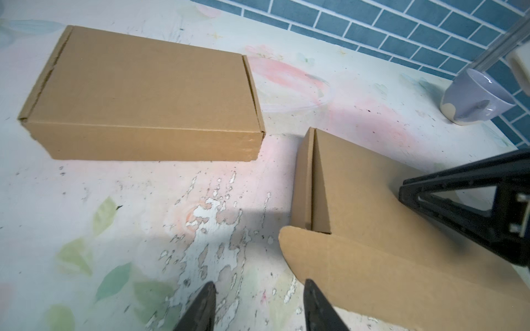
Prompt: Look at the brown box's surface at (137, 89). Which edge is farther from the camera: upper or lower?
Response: Upper.

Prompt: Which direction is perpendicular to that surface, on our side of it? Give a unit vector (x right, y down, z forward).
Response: x=0.29, y=-0.56, z=-0.78

